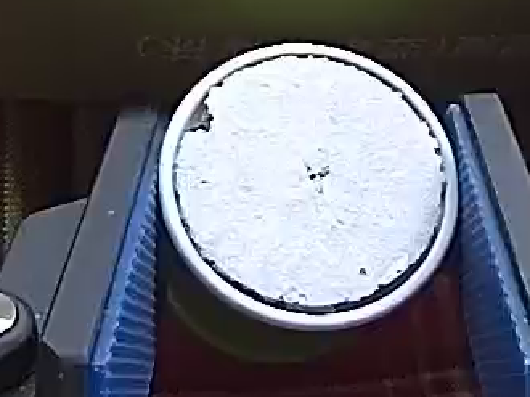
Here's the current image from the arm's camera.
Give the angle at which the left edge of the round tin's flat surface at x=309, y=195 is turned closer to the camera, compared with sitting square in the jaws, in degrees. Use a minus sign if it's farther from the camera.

8

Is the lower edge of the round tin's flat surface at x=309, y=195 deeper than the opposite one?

No.

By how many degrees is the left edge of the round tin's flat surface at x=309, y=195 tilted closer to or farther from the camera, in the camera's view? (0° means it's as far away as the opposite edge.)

10° closer.

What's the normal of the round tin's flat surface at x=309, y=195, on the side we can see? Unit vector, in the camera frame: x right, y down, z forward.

(0.12, -0.39, -0.91)

